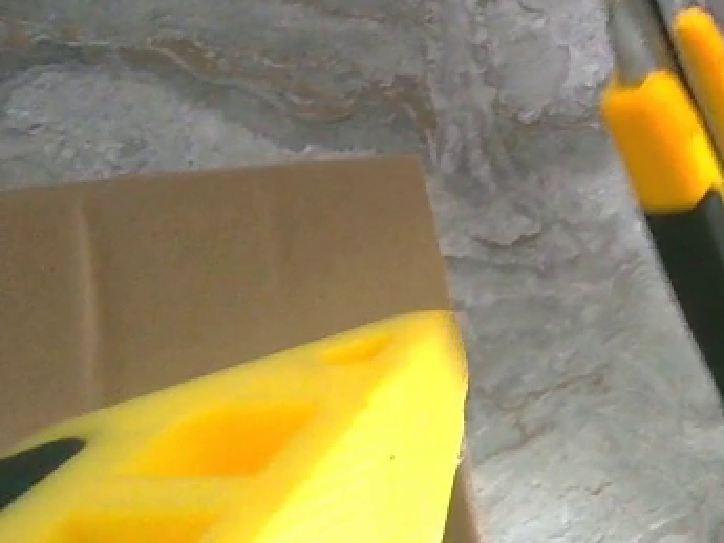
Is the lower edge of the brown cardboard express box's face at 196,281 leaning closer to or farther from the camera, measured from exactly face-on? Closer to the camera.
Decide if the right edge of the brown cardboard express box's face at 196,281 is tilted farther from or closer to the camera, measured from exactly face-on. Farther from the camera.
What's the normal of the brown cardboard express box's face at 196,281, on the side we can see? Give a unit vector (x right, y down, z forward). x=0.43, y=-0.25, z=-0.87
